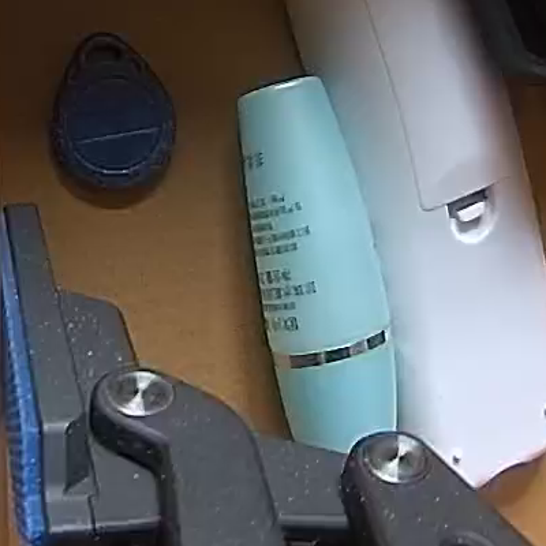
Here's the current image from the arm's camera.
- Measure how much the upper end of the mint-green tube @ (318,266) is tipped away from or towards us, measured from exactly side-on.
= 5° towards
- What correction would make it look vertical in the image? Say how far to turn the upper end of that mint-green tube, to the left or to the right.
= Turn it 13° right
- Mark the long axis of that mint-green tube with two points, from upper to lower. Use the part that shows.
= (272,85) and (354,449)
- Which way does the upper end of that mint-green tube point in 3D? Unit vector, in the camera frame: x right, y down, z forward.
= (-0.24, -0.97, -0.08)
